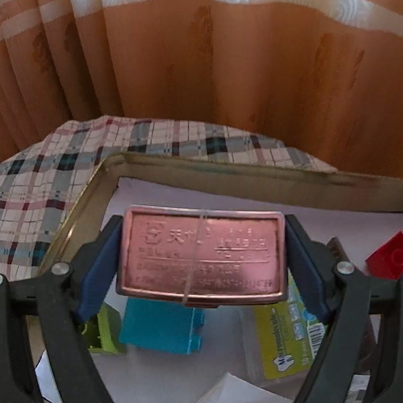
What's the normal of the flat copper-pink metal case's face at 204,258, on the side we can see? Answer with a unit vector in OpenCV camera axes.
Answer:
[0.02, -0.33, -0.94]
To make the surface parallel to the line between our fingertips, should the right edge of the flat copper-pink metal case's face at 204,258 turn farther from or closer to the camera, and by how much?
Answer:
0°
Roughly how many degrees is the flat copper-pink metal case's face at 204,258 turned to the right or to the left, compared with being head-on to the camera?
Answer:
right by 2°
